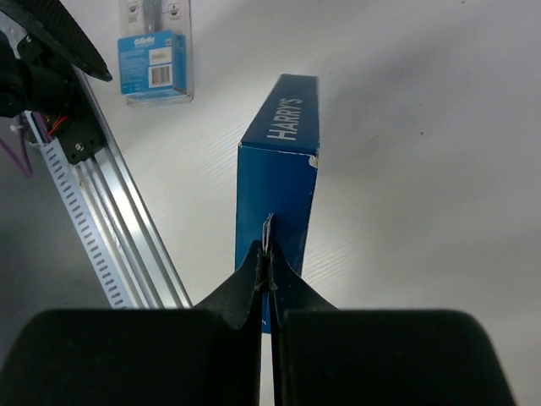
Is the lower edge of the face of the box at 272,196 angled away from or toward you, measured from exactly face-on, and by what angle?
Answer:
27 degrees away from me
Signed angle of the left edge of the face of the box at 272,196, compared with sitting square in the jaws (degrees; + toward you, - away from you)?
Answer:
-6
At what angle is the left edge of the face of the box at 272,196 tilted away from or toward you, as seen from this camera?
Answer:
6 degrees away from me
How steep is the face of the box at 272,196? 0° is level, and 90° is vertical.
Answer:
25 degrees
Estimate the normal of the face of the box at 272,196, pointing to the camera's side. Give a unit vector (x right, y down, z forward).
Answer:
x=-0.10, y=0.48, z=-0.87
